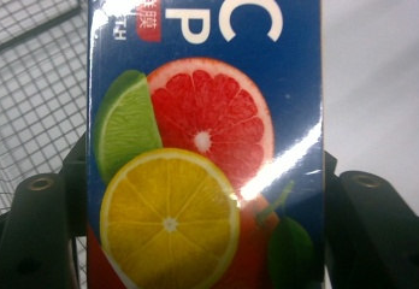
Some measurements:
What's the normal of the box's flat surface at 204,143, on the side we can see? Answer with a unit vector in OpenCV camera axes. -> [0.13, -0.05, -0.99]
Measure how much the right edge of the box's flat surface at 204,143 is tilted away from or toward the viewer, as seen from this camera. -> 6° away.
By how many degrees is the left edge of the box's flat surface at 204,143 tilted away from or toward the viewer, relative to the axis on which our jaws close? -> 1° away.
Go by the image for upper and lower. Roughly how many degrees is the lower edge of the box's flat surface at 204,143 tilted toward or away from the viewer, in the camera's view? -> 3° toward.
